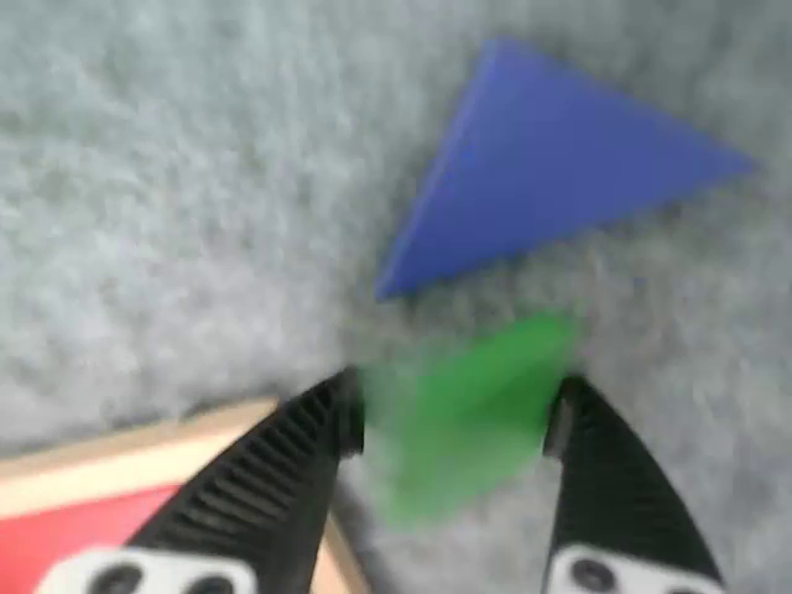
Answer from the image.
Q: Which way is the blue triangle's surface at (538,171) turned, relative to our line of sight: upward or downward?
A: Down.
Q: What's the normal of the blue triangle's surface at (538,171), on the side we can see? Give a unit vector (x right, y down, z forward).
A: [-0.04, 0.45, -0.89]
